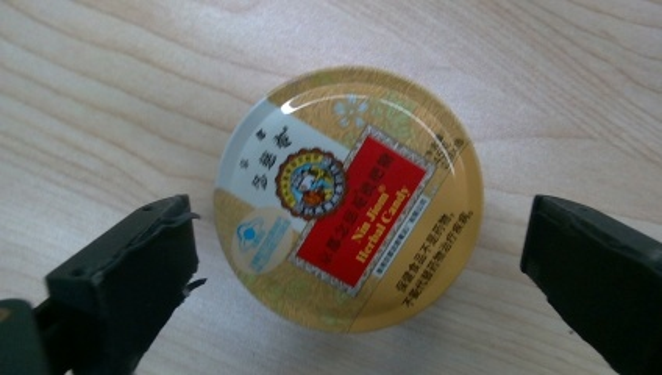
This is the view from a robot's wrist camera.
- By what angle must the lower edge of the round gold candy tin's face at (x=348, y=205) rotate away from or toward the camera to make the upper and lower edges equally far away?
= turn it toward the camera by 11 deg
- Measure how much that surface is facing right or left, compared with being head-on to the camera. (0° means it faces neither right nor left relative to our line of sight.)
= right by 6 deg
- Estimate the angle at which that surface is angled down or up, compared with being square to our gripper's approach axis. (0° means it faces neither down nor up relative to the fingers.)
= up by 10 deg
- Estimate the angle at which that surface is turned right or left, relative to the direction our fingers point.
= right by 2 deg
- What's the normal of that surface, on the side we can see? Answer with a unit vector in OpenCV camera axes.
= (0.05, 0.14, -0.99)
